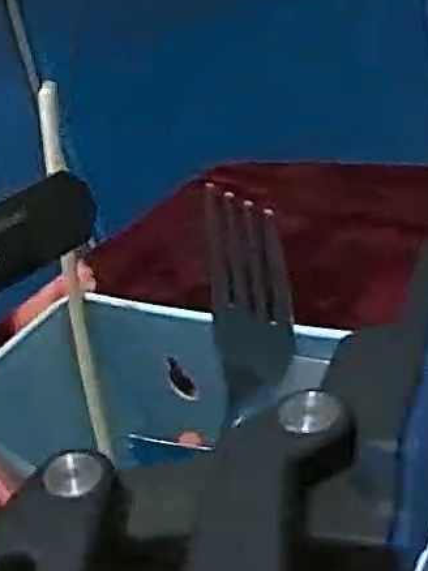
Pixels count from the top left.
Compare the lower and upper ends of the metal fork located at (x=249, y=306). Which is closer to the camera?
Upper
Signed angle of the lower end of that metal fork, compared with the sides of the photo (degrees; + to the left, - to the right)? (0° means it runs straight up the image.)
-5
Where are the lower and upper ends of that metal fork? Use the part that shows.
(x=261, y=428) and (x=241, y=184)
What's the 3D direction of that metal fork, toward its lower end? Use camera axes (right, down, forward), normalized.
[0.06, 0.82, 0.57]
